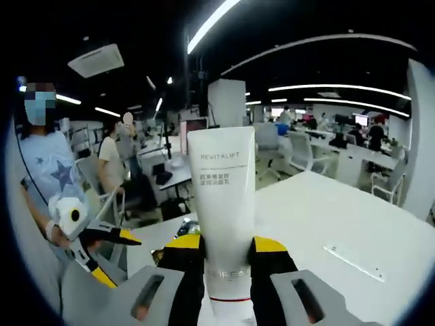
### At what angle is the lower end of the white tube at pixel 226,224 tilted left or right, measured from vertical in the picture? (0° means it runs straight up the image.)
Right by 3°.

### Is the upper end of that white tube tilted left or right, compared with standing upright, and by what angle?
Right by 1°.

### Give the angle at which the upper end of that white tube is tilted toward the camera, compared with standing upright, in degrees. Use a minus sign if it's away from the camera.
-16

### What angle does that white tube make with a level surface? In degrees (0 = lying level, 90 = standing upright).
74°.

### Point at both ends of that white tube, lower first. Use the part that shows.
231,319 and 221,127

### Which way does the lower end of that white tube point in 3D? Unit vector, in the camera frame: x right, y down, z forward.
(0.05, 1.00, 0.03)

